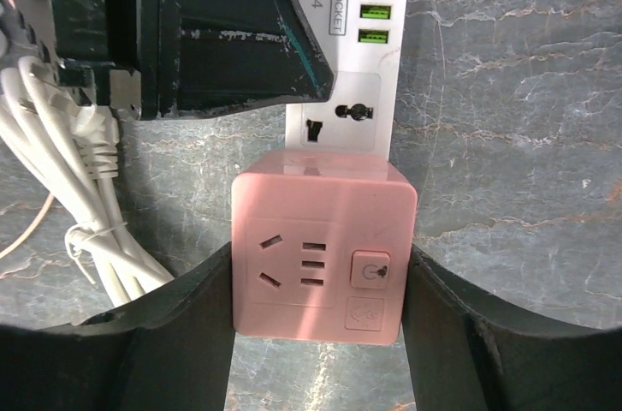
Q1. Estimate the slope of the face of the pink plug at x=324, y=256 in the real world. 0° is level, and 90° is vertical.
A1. 6°

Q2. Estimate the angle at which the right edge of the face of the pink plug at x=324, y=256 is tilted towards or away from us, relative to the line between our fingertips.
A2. towards us by 1°

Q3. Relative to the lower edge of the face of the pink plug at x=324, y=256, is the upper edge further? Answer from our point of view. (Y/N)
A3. N

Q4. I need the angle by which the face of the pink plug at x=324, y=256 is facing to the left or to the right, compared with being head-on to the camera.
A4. to the left by 1°

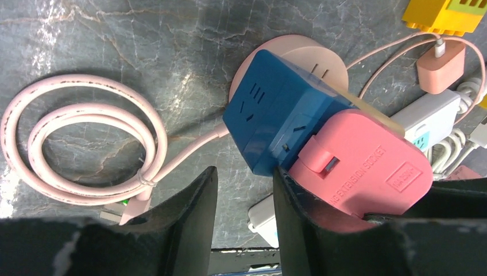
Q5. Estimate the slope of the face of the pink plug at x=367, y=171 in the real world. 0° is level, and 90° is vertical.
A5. 33°

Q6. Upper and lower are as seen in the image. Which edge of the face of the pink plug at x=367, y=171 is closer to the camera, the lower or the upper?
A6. the upper edge

